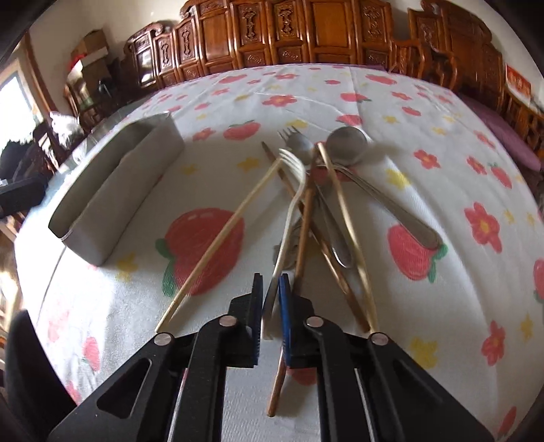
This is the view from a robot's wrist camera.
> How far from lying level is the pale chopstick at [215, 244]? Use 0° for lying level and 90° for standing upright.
0°
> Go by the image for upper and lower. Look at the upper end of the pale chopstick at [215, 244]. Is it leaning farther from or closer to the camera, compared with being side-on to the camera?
Farther
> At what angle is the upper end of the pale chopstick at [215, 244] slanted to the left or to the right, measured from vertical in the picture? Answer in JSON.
{"direction": "right", "degrees": 36}
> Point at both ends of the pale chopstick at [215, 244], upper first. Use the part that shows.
[280, 158] and [156, 332]
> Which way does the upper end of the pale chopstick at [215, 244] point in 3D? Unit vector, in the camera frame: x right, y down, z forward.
(0.48, -0.74, 0.47)
